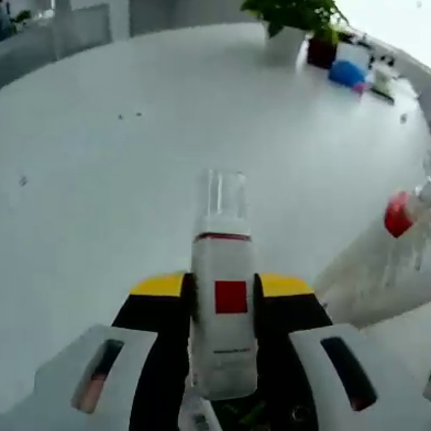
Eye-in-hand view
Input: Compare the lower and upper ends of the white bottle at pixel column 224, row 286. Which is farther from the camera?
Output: The upper end.
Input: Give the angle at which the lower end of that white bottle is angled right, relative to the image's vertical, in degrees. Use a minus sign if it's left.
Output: 2
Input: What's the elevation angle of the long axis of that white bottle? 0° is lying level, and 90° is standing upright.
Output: 9°.
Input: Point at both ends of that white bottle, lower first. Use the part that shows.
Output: column 228, row 399 and column 219, row 169
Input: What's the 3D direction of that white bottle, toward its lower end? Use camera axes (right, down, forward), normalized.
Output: (0.03, 0.91, -0.42)
